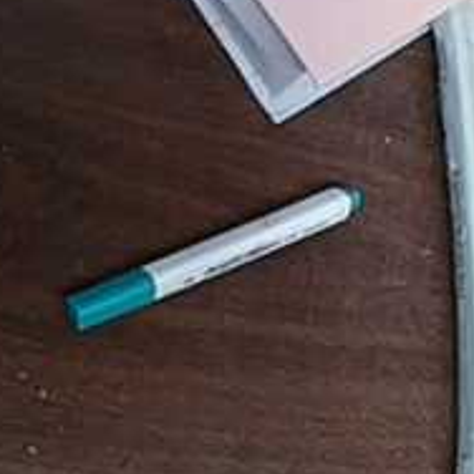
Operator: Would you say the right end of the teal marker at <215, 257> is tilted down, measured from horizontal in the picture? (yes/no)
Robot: no
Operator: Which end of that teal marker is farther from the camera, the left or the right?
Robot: right
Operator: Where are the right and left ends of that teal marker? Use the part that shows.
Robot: <361, 194> and <68, 318>
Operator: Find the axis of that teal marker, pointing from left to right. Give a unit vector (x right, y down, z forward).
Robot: x=0.84, y=-0.35, z=0.42
